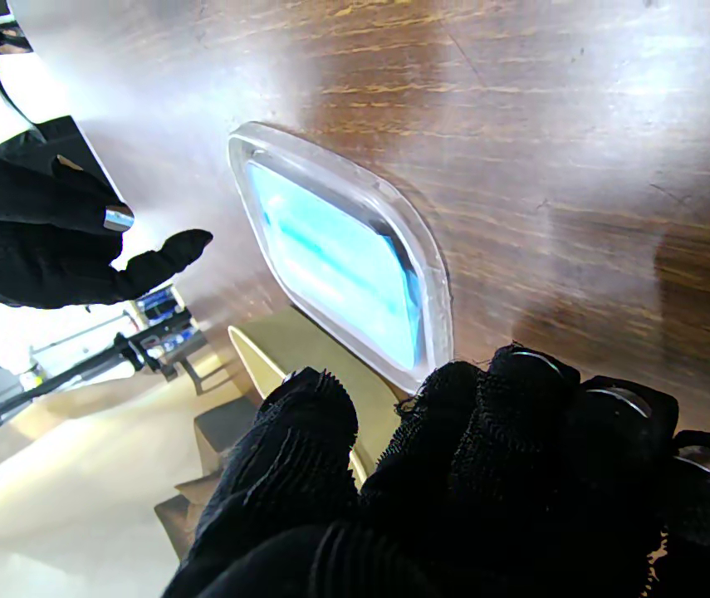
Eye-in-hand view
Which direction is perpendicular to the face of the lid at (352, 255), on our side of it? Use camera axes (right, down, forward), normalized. [-0.80, 0.46, -0.39]
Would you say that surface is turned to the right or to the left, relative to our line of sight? to the left
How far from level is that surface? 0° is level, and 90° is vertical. 2 degrees
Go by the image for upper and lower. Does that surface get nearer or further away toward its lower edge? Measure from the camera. further away
